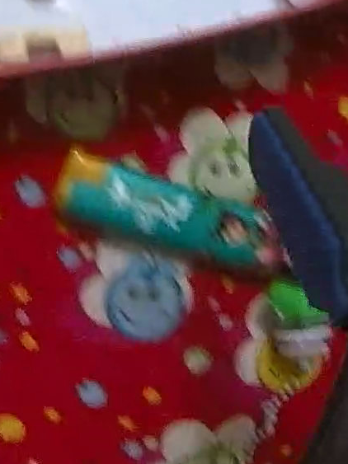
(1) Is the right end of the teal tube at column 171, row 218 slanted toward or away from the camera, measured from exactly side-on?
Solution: away from the camera
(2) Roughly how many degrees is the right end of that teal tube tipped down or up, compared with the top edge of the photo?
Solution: down by 18°
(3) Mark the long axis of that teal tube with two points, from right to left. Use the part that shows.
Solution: column 286, row 252 and column 58, row 177
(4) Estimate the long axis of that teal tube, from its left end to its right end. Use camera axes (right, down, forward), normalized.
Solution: (0.93, 0.33, 0.17)
